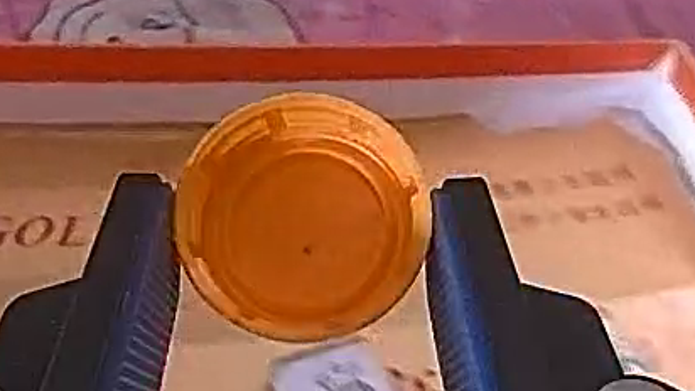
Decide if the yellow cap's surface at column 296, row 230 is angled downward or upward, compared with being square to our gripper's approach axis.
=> upward
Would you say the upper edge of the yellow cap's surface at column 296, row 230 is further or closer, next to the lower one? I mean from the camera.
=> closer
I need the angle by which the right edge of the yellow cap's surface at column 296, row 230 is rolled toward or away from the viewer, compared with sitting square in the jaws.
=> 0 deg
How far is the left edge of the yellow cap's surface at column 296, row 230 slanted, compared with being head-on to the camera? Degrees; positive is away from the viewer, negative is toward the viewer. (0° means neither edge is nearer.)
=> 0
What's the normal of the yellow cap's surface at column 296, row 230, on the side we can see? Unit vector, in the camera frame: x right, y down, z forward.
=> [0.04, 0.15, -0.99]
